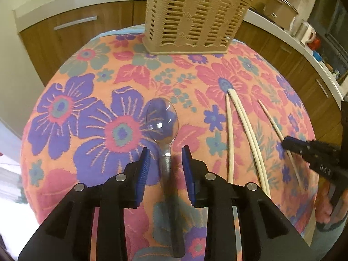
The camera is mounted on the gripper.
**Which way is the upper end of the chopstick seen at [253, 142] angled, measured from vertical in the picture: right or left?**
Left.

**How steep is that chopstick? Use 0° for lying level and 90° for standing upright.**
0 deg.

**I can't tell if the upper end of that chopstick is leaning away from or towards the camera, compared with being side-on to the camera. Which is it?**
Away from the camera.

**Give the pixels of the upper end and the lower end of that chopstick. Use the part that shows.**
[230, 88] and [267, 198]

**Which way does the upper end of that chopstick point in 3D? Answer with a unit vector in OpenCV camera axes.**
[-0.17, -0.90, 0.39]

